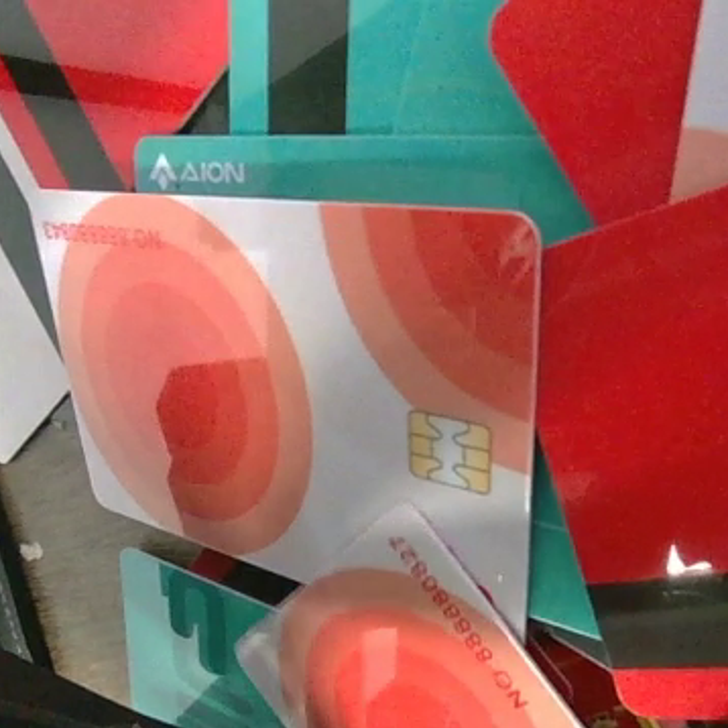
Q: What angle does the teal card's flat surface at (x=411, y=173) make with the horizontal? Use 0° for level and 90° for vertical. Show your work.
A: Normal (right, down, forward): [-0.58, 0.18, -0.80]
Up: [-0.62, 0.17, -0.77]
Result: 3°
